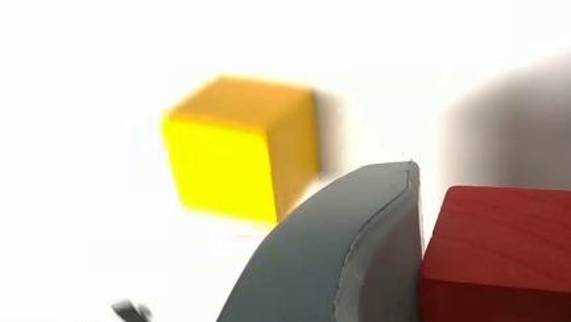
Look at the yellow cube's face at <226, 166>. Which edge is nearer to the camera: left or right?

Right

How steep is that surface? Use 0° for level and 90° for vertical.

1 deg

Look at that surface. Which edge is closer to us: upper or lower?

Upper

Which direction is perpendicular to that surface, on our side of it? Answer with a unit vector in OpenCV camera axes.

[-0.41, 0.49, -0.77]

